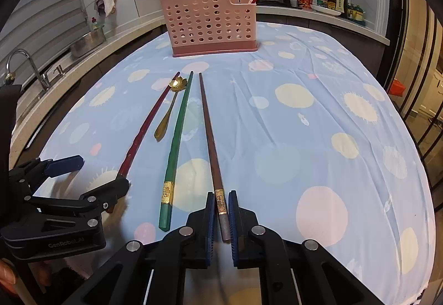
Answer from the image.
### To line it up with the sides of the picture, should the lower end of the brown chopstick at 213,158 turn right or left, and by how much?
turn it left by 10 degrees

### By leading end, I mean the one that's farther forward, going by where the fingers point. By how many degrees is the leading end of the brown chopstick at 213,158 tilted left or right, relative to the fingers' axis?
left by 12 degrees

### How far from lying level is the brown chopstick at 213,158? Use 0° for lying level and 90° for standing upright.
1 degree

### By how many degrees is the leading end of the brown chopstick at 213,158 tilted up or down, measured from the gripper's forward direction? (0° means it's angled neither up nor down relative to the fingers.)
up by 37 degrees

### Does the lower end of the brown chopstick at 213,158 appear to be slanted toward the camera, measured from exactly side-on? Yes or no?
yes

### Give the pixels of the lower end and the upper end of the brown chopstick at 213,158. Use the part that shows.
228,243 and 199,73

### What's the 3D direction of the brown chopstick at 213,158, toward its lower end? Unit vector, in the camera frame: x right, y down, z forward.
(0.16, 0.77, -0.62)

